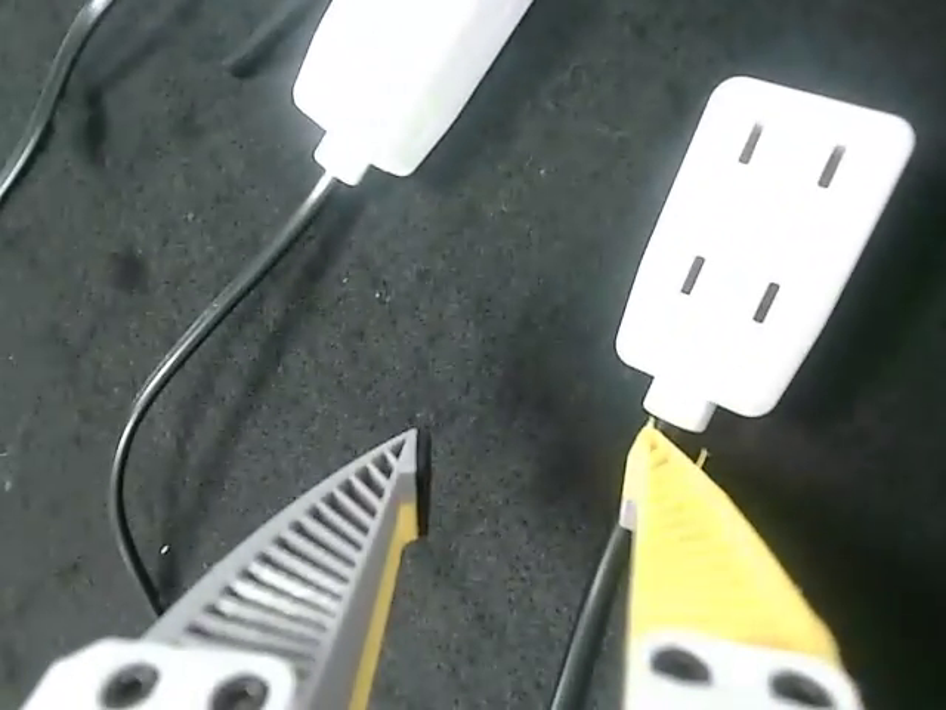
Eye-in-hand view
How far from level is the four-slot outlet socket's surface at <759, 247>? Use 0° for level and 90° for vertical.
4°
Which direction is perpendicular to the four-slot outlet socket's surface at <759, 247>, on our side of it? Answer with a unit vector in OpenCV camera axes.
[-0.38, 0.09, -0.92]
